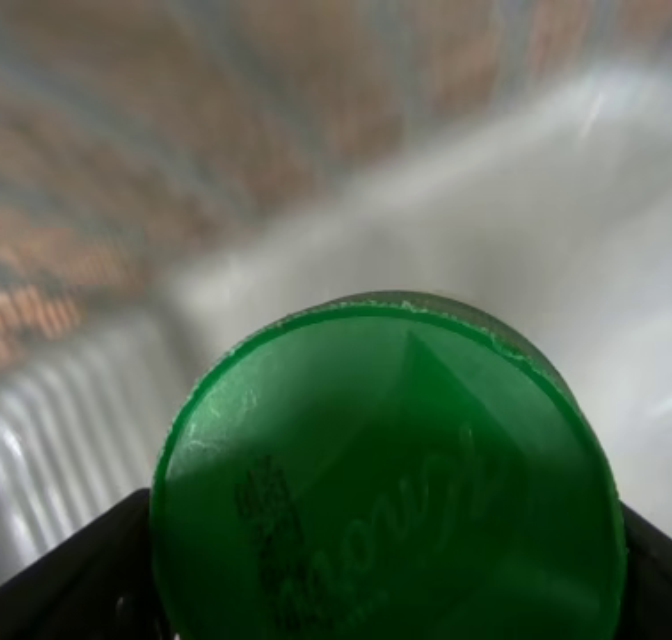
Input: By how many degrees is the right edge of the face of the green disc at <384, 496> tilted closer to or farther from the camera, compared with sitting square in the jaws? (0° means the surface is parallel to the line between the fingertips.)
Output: 7 deg closer to the camera.
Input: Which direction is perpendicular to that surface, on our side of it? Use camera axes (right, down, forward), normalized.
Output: (-0.19, -0.04, -0.98)
